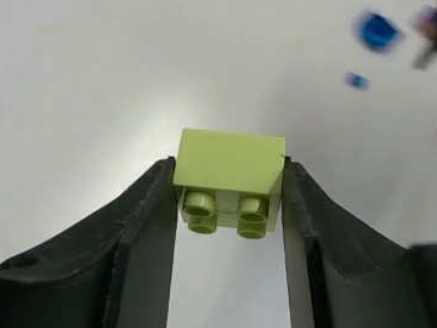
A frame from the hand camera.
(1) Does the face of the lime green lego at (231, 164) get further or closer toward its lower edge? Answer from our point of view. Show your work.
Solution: Normal (right, down, forward): (-0.02, -0.41, -0.91)
Result: closer
